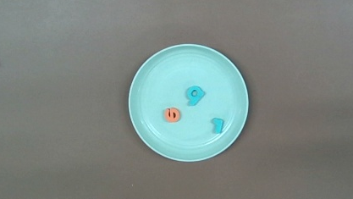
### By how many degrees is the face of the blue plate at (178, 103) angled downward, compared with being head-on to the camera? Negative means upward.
10

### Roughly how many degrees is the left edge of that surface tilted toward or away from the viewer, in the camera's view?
5° away

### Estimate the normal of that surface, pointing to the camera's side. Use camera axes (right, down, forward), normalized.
(-0.09, 0.17, -0.98)

